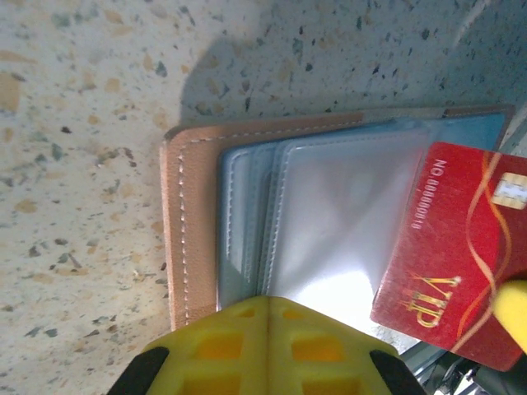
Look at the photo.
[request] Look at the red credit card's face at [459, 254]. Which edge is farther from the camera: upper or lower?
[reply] The lower edge
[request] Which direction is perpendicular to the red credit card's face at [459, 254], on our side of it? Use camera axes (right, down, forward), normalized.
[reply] (-0.37, 0.34, -0.86)
